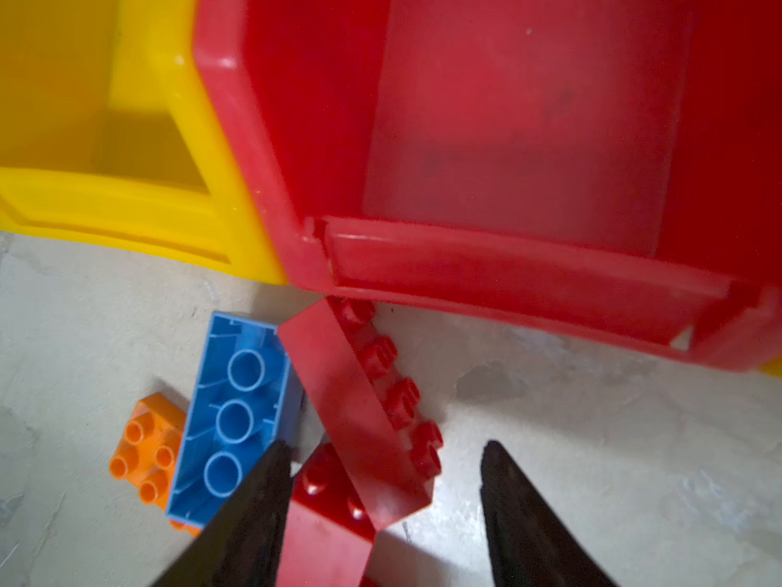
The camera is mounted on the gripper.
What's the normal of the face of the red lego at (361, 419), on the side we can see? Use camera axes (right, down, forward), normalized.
[-0.17, 0.09, -0.98]
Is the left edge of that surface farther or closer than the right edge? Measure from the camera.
Farther.
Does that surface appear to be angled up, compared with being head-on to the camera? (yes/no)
No.
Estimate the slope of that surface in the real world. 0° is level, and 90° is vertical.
1°.
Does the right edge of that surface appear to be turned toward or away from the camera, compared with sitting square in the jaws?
Toward the camera.
